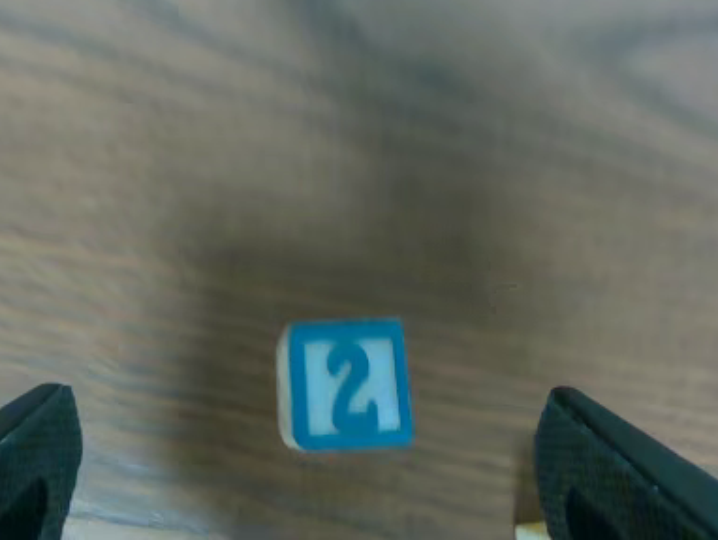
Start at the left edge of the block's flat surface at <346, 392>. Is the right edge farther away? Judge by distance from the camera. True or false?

True.

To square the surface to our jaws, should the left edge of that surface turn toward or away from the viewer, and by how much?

Turn it 6 degrees away from the viewer.

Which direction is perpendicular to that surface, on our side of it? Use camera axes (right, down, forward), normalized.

x=0.20, y=-0.22, z=-0.95

